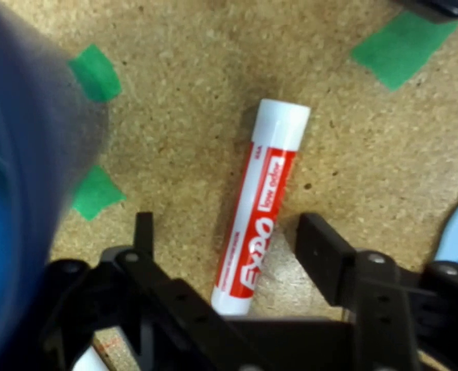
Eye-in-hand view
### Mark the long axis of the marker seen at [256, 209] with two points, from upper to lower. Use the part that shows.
[285, 102] and [227, 317]

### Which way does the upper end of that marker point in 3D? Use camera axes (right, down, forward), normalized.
x=0.22, y=-0.95, z=-0.23

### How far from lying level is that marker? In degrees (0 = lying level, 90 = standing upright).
1 degree

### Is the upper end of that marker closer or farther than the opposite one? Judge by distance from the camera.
Closer

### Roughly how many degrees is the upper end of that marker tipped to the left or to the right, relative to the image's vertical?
15 degrees right

